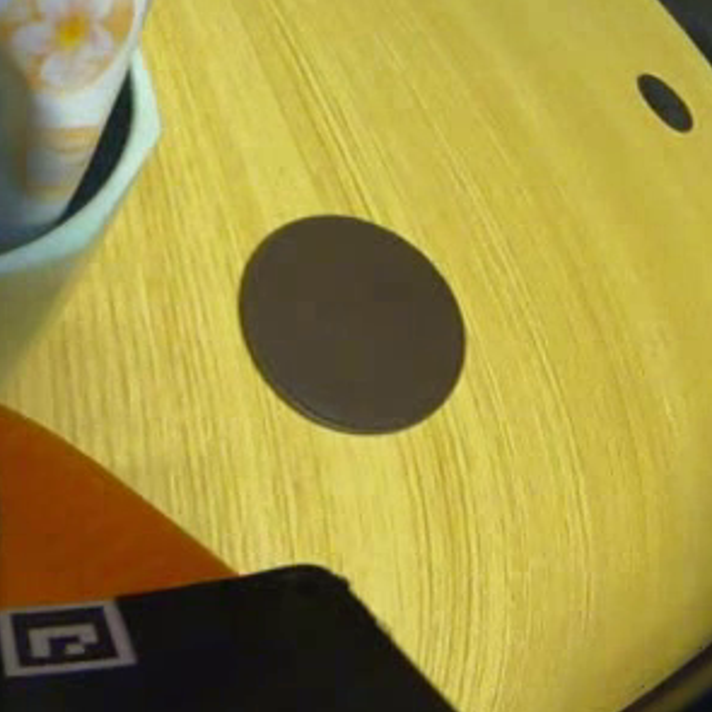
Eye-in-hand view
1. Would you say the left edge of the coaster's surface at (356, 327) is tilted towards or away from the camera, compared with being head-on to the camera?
towards
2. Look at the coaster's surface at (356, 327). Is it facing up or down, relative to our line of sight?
up
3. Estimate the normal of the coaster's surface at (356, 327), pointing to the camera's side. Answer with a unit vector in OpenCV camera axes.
[0.55, -0.37, -0.75]
